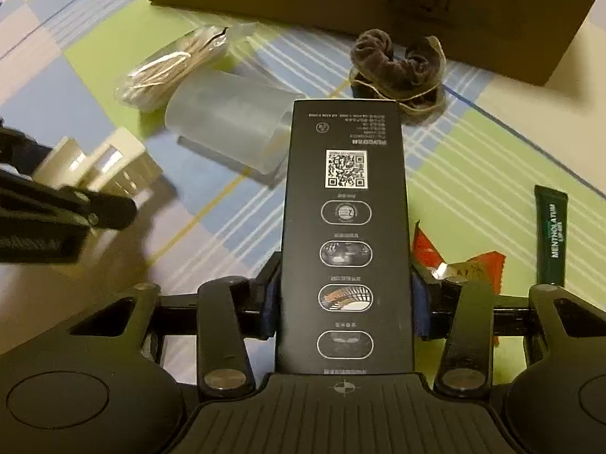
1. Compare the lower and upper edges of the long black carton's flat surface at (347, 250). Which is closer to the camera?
Lower.
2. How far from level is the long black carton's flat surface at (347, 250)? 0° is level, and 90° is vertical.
4°.
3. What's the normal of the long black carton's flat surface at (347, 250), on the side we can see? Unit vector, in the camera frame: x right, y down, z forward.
(-0.09, -0.38, -0.92)
